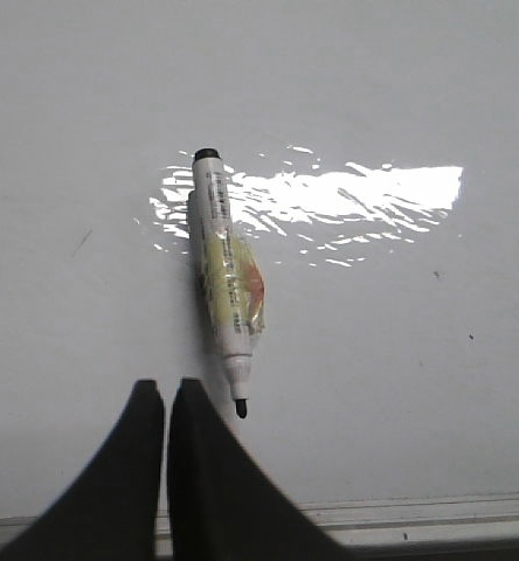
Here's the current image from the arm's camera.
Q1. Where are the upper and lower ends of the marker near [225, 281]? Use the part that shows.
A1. [202, 149] and [249, 417]

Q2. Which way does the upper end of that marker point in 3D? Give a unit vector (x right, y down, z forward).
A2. x=-0.18, y=-0.94, z=0.29

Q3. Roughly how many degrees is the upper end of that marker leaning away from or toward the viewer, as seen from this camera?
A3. Away by 18°.

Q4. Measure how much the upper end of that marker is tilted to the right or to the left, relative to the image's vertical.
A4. Left by 10°.

